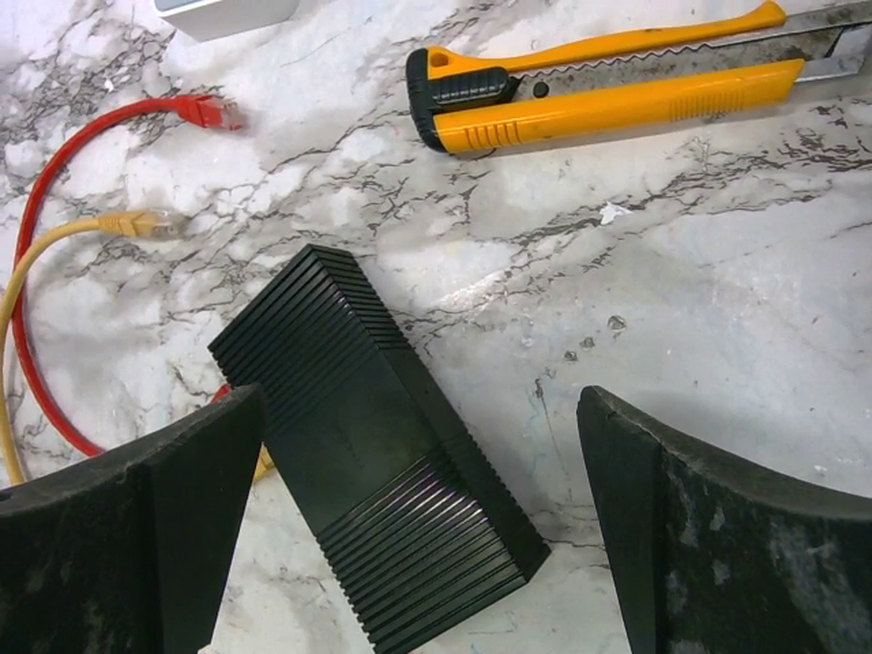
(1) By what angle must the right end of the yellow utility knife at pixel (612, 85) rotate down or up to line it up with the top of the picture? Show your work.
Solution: Ends: right (871, 38); left (412, 120)
Result: Turn it down by 10 degrees.
